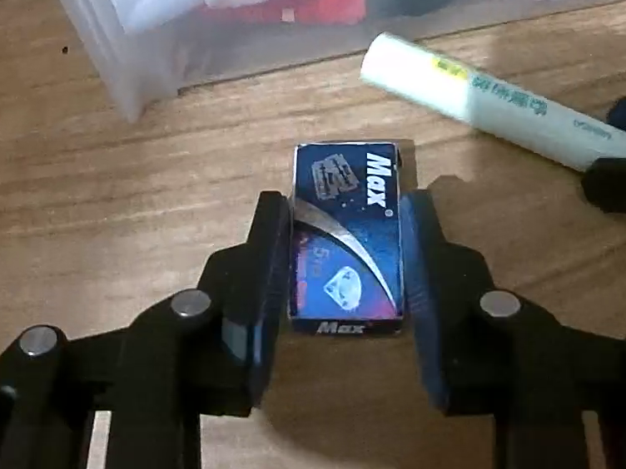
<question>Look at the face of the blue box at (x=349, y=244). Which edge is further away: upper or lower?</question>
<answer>The upper edge</answer>
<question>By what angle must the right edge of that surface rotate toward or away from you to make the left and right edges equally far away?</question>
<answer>Turn it away from me by 1°</answer>
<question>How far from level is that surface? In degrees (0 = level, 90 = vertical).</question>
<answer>4°</answer>
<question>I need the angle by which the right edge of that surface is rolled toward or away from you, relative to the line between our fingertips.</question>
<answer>Toward me by 2°</answer>
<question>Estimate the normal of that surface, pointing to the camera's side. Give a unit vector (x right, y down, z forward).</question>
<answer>[-0.09, -0.30, -0.95]</answer>
